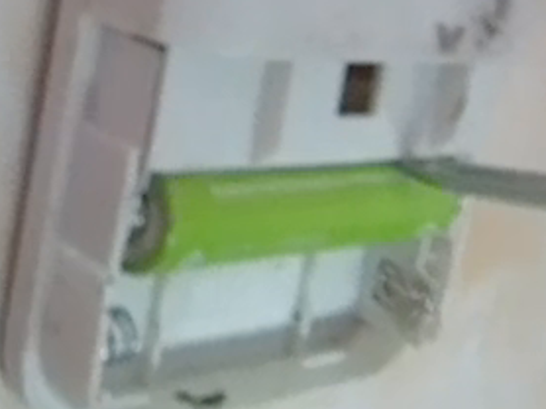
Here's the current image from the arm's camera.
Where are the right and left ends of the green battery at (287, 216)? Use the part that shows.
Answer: (460, 199) and (121, 233)
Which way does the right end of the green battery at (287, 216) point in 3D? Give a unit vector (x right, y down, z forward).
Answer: x=0.68, y=-0.07, z=0.73
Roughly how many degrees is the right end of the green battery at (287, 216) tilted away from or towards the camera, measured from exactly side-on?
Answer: away by 48 deg
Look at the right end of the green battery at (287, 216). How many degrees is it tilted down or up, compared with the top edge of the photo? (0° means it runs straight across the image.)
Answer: up by 6 deg
